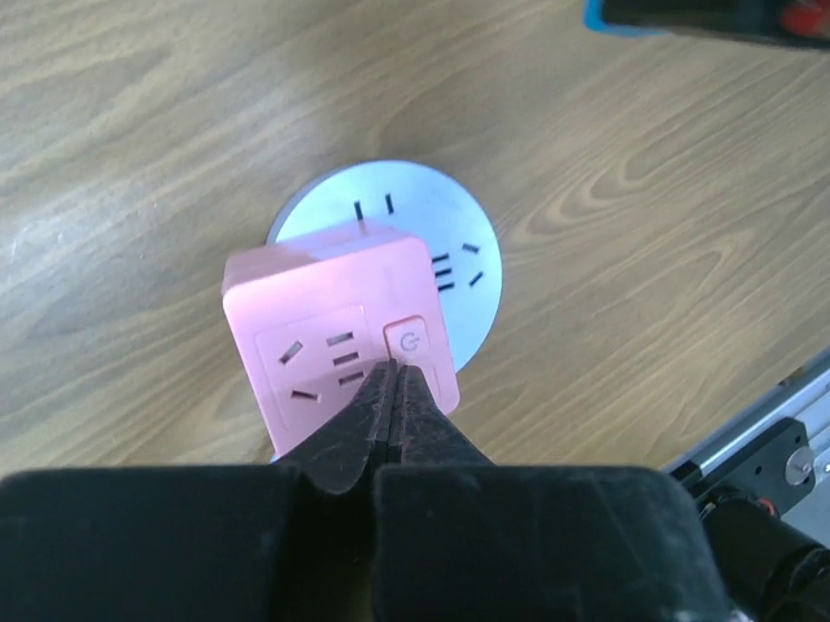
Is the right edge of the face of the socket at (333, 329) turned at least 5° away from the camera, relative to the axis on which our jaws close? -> yes
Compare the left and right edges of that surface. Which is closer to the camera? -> the left edge
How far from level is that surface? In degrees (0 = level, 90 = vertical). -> 2°
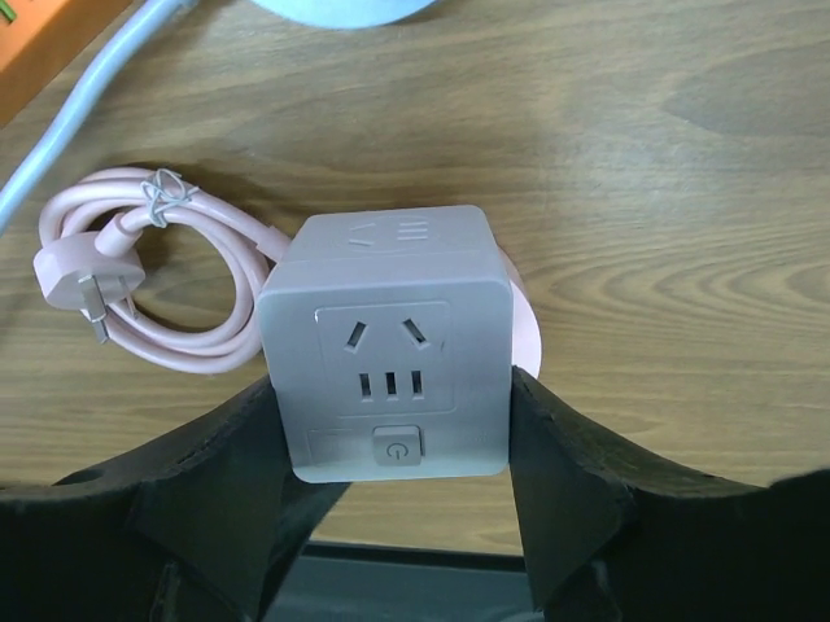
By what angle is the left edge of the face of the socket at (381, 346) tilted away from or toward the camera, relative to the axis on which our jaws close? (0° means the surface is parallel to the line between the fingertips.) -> 1° away from the camera
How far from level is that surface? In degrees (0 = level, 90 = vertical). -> 9°
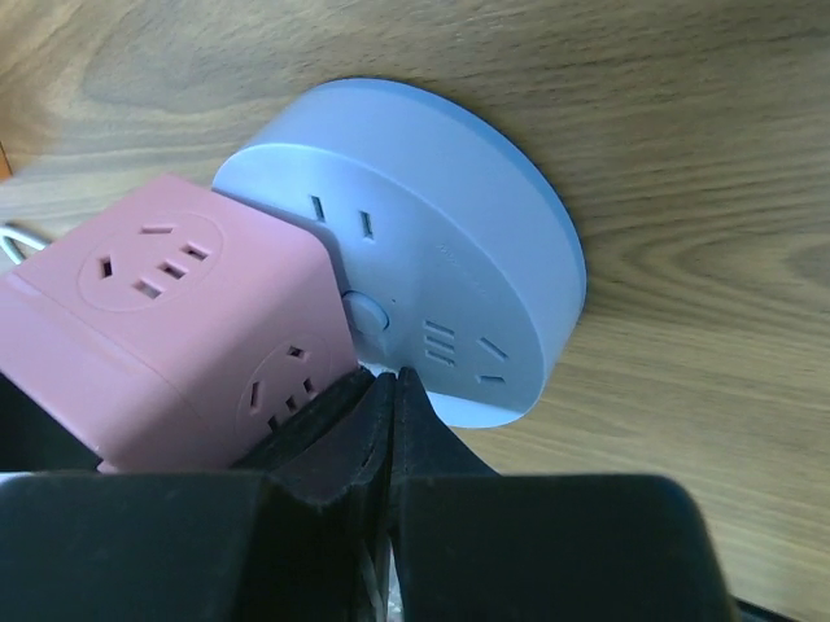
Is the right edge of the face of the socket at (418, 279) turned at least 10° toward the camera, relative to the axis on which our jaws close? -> yes
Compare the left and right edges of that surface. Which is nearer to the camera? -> the right edge
